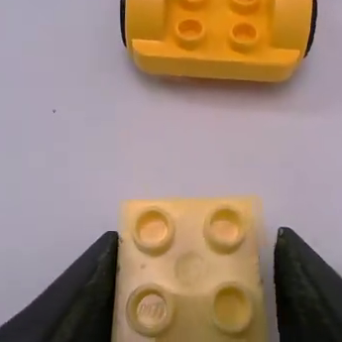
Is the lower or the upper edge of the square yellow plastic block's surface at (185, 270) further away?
Upper.
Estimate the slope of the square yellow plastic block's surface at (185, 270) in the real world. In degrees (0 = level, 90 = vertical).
1°.
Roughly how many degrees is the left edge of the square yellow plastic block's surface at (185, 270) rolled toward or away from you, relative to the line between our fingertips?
Toward by 4°.
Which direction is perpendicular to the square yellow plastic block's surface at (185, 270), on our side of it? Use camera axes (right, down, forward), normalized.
[-0.01, -0.37, -0.93]
